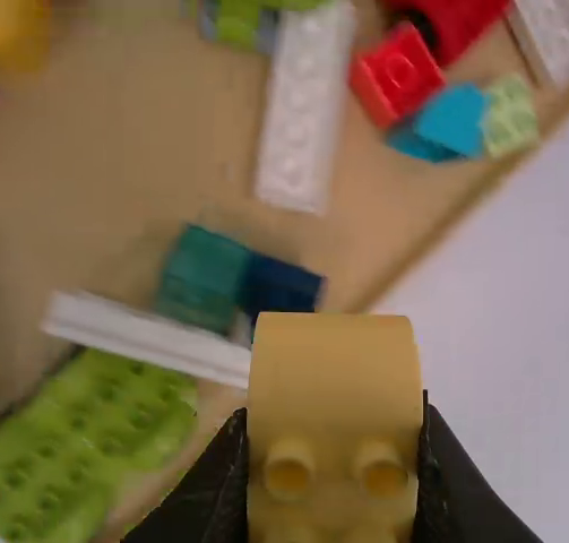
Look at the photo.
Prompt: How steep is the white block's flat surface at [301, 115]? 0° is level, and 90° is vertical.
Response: 3 deg

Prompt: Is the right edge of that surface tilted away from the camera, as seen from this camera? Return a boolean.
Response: true

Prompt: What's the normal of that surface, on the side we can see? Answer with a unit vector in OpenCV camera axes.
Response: [0.13, 0.11, -0.98]

